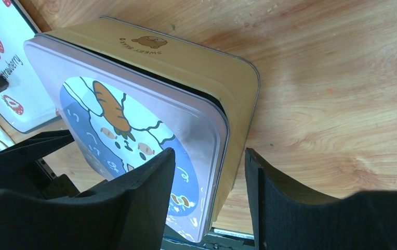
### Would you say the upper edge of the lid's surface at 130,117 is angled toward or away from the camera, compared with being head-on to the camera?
Toward.

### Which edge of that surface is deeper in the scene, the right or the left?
Left.

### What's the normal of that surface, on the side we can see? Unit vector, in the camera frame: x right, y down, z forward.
x=-0.52, y=0.59, z=-0.61

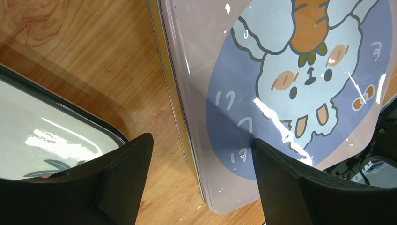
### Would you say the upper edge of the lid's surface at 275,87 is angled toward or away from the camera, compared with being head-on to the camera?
Toward.

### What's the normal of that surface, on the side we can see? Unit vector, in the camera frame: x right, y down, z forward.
x=0.33, y=0.42, z=-0.84

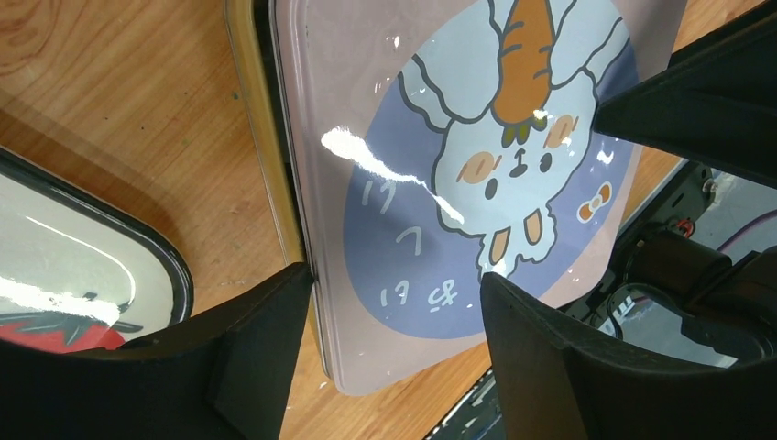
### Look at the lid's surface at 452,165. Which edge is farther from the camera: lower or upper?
Lower.

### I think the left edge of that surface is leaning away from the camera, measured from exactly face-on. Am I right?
No.

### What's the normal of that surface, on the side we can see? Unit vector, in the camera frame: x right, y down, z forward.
x=0.45, y=0.45, z=-0.77

